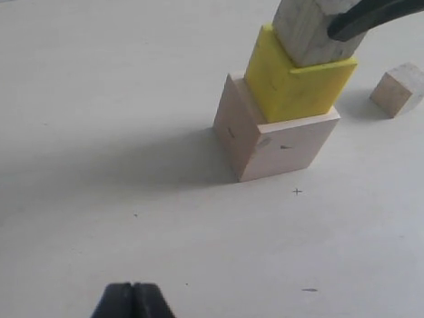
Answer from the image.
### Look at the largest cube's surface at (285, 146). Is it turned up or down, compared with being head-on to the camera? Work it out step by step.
Normal (right, down, forward): (0.35, 0.78, -0.52)
Result: down

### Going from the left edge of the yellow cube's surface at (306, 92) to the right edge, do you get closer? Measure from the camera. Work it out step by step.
Normal (right, down, forward): (0.31, 0.77, -0.55)
Result: no

